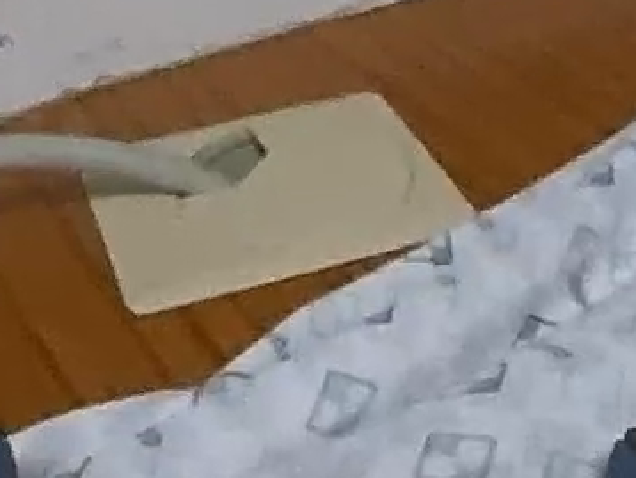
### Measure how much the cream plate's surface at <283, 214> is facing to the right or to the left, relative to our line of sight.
Left by 6 degrees

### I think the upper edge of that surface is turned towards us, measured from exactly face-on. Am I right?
No

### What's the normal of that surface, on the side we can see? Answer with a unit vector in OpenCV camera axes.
[-0.05, -0.79, -0.61]

